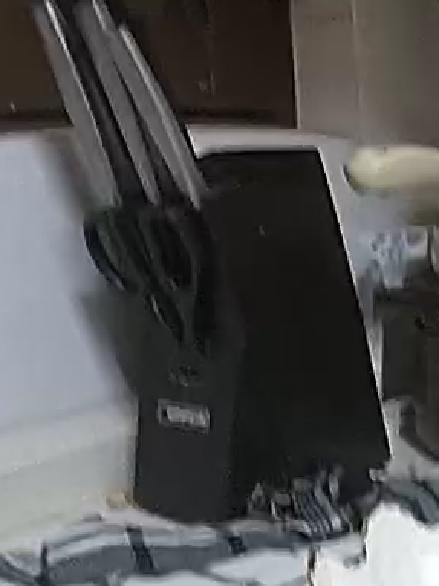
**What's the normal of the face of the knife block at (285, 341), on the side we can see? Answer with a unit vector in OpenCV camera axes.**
(0.69, 0.05, -0.72)

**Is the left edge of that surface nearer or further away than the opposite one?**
Nearer

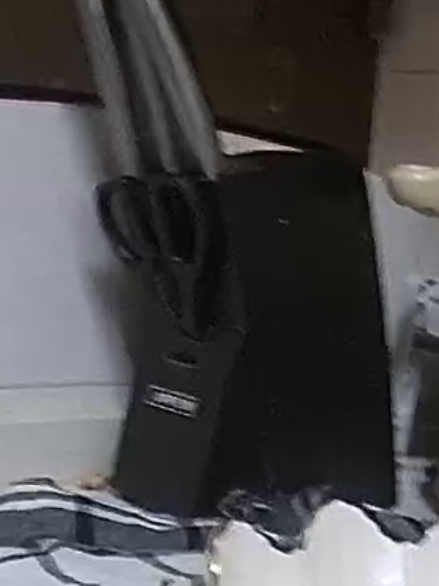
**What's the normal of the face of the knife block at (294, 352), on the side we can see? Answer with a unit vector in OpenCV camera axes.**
(0.60, 0.09, -0.80)

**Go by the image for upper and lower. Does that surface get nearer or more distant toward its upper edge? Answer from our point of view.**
Nearer

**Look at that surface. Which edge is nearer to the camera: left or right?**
Left

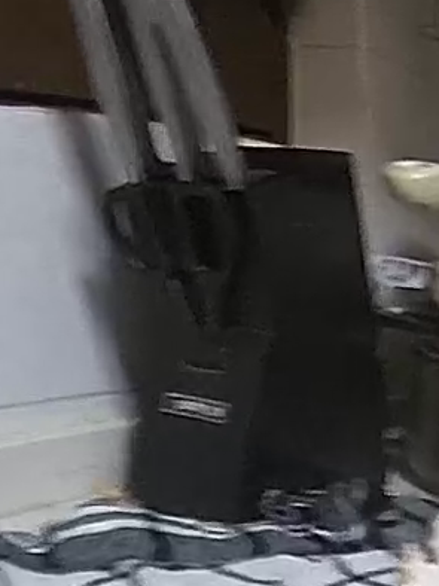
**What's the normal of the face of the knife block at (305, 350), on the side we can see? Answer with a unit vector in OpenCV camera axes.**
(0.75, 0.08, -0.66)

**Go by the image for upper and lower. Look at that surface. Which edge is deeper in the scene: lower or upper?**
Lower

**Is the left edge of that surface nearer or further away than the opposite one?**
Nearer

